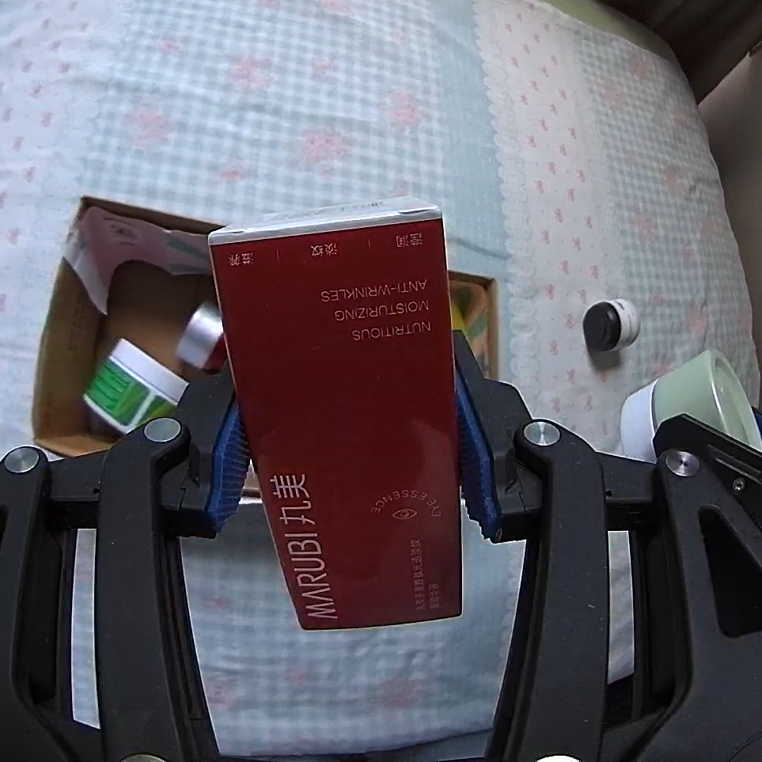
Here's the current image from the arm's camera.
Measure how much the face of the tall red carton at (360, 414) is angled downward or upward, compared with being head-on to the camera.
27° down.

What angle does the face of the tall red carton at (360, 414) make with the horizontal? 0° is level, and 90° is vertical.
29°.

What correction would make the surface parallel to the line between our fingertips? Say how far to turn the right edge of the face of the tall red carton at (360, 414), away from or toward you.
0°.

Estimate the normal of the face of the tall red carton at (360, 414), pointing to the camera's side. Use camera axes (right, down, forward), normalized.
[0.07, 0.40, -0.92]

